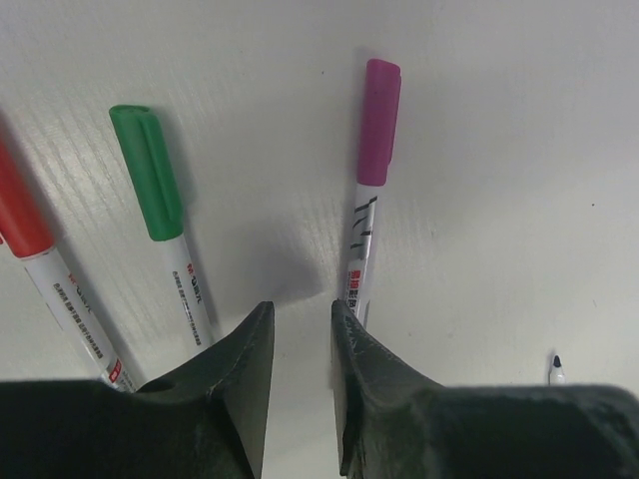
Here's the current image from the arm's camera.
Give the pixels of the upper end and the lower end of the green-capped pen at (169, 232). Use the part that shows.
(130, 103) and (205, 350)

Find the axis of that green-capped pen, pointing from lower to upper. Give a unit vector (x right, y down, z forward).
(-0.11, -0.90, -0.43)

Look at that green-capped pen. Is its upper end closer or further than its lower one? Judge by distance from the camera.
closer

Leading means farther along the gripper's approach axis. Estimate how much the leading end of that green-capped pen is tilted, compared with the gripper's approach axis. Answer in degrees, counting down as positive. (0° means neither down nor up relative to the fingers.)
-68

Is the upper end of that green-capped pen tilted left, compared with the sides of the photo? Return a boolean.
true

